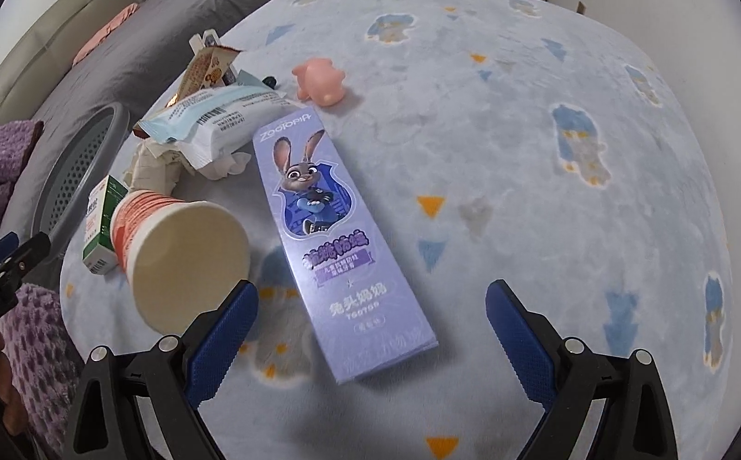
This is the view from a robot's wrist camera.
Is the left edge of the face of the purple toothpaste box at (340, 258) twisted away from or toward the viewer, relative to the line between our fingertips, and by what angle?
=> Away by 6°
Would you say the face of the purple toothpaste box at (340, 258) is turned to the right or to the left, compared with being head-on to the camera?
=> Left
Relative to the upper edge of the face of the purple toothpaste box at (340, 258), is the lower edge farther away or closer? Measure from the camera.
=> Closer
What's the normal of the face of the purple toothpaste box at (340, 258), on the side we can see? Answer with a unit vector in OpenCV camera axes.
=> [-0.11, -0.41, -0.91]
